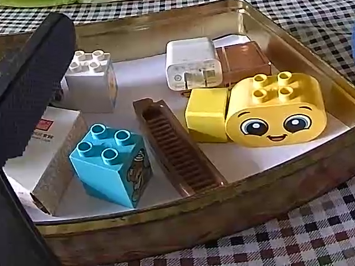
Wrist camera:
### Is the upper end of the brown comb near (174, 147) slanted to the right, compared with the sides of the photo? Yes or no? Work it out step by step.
Ends: upper (144, 97); lower (206, 195)
Result: No.

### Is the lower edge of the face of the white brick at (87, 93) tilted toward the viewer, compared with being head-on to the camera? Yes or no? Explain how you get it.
Normal (right, down, forward): (0.06, 0.72, -0.69)
Result: No.

